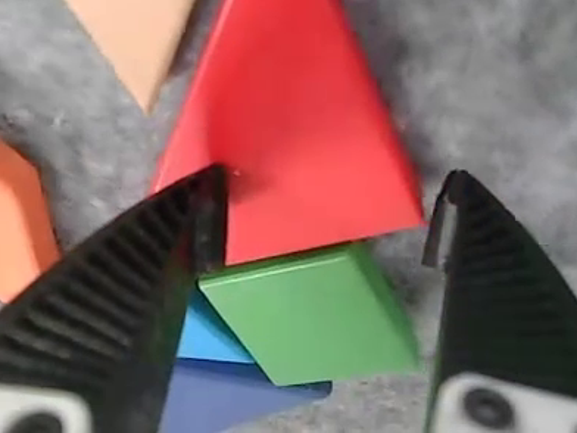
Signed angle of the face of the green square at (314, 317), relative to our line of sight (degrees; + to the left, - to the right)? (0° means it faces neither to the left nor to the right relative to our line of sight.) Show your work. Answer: Normal (right, down, forward): [-0.10, 0.74, -0.67]
Result: 7
